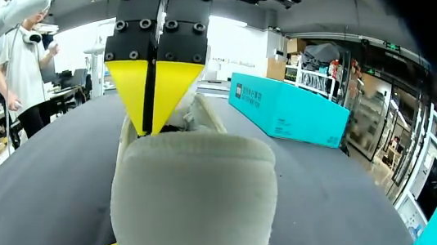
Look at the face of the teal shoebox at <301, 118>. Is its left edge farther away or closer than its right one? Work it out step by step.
Normal (right, down, forward): [0.22, 0.33, -0.92]
Result: closer
